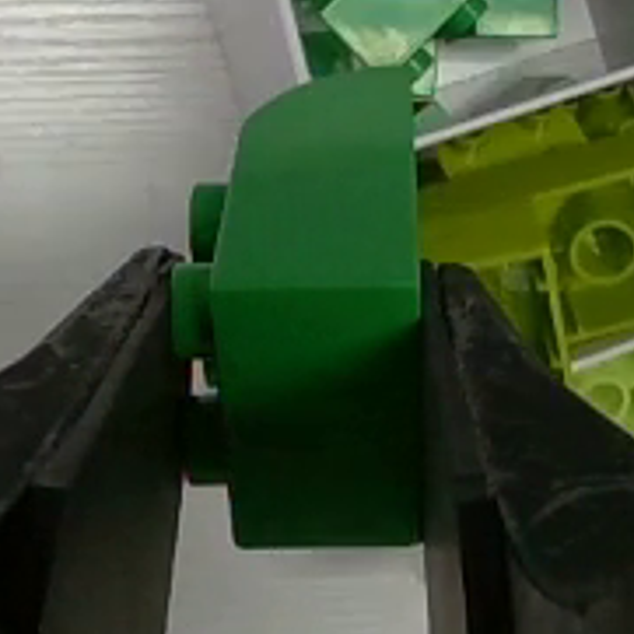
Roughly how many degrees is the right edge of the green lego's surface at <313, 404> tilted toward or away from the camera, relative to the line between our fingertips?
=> 0 degrees.
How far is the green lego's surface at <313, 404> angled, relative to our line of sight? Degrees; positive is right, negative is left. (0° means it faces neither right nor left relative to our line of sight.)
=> -2
